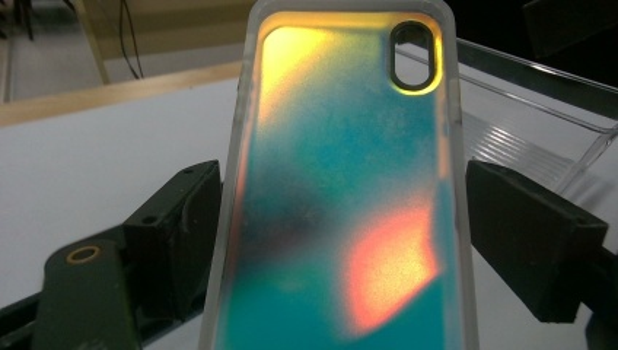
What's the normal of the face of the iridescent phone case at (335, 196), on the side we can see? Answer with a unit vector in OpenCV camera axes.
[-0.03, -0.29, -0.96]
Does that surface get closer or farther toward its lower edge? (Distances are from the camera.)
closer
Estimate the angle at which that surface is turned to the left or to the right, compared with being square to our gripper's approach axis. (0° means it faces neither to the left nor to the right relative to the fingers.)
left by 2°
